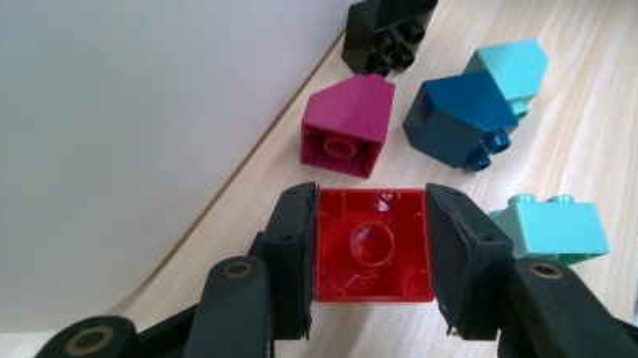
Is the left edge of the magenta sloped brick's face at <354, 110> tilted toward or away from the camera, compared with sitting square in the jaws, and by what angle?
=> Toward by 6°
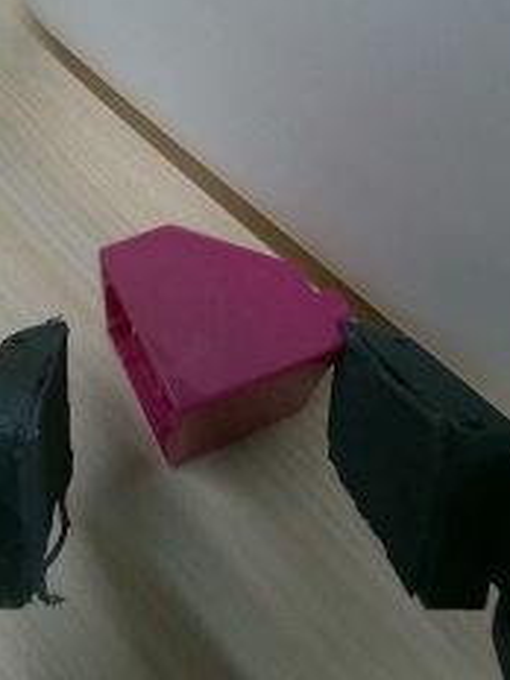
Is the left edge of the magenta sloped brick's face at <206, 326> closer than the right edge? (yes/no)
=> Yes
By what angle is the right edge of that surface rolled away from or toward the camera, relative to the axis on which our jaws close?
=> Away by 3°
